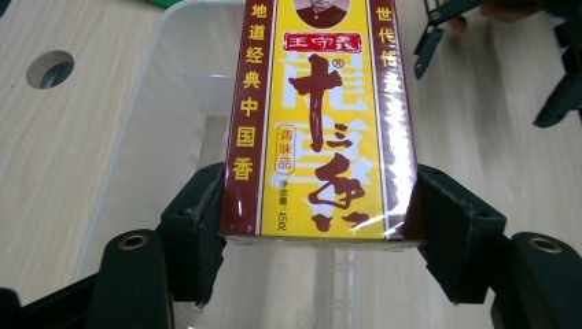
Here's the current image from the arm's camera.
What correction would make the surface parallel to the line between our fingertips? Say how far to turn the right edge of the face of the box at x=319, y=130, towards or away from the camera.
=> Turn it 1 degree away from the camera
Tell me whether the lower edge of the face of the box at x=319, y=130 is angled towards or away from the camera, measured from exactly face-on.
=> Towards
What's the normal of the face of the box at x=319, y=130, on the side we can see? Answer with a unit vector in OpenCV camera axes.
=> [-0.02, -0.34, -0.94]
